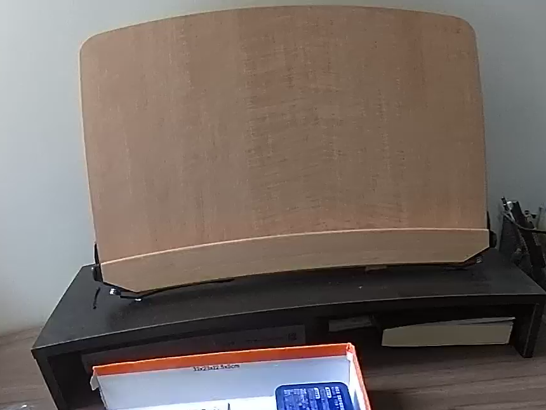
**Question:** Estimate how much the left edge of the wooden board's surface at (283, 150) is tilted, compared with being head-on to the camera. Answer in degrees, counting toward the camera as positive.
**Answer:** 4

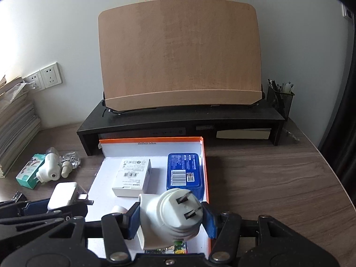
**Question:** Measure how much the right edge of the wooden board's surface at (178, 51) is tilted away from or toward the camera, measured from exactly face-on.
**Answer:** 0 degrees

